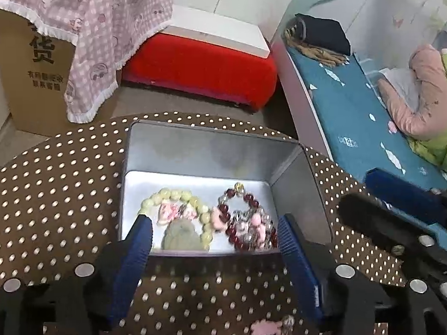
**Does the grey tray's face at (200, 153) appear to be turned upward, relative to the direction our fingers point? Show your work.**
Normal (right, down, forward): x=0.12, y=0.83, z=-0.54
Fingers: x=-0.03, y=-0.32, z=0.95
Result: No

